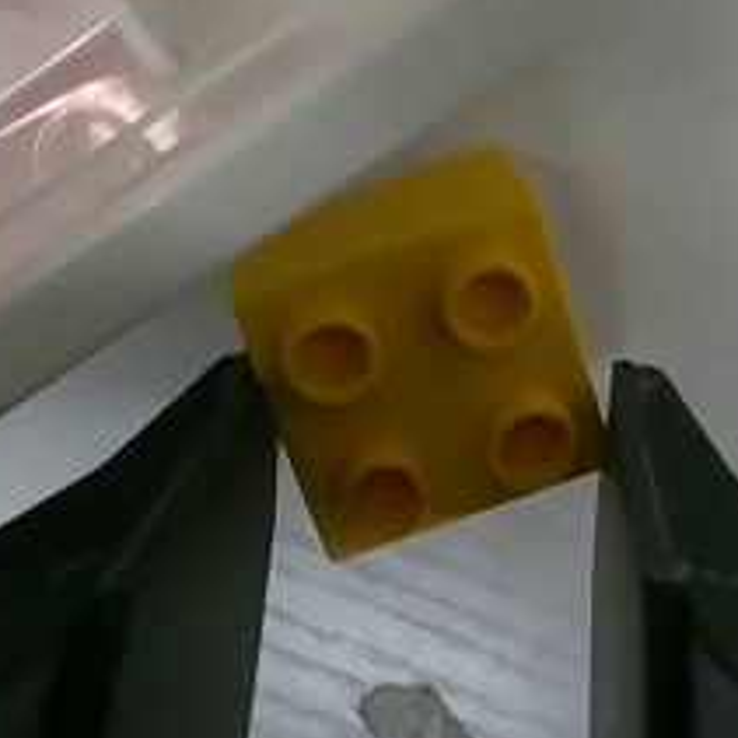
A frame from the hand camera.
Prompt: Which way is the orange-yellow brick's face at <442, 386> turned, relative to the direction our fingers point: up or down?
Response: up

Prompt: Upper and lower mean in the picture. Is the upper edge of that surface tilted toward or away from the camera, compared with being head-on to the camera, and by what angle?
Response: toward the camera by 23°

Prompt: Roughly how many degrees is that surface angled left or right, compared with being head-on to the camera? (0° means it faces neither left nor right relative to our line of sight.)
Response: right by 4°

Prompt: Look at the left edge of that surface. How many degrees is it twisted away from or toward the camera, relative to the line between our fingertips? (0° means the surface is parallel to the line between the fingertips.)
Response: toward the camera by 5°

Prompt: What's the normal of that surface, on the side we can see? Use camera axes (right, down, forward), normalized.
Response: (0.02, 0.37, -0.93)

